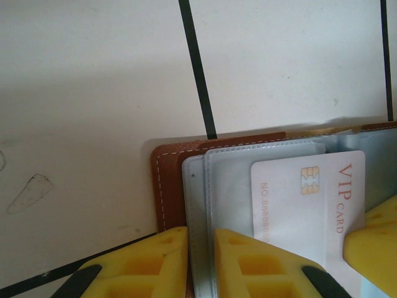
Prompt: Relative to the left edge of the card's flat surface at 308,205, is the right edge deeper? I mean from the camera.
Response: yes

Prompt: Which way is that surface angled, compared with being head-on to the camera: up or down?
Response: down

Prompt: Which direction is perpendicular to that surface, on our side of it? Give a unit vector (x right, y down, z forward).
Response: x=0.26, y=0.10, z=-0.96

